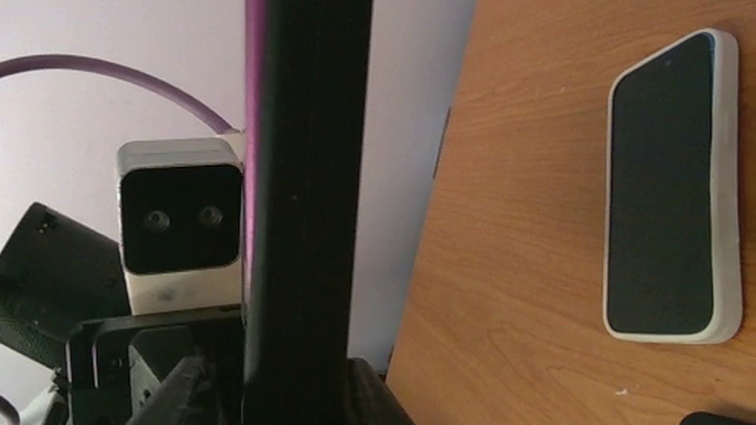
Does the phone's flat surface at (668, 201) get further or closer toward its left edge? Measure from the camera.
further
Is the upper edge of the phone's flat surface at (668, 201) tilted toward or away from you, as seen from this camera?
away
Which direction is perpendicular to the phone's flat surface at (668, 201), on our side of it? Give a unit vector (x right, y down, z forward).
(-0.94, -0.19, -0.27)
